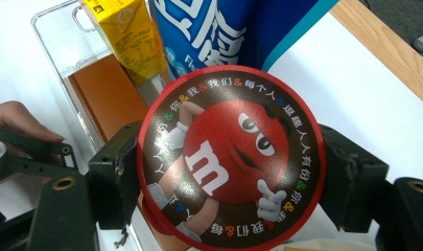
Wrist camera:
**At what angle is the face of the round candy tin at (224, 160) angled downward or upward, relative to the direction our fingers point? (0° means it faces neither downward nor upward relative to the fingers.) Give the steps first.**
Normal (right, down, forward): x=0.04, y=-0.13, z=-0.99
Fingers: x=-0.05, y=-0.31, z=0.95
Result: 26 deg upward

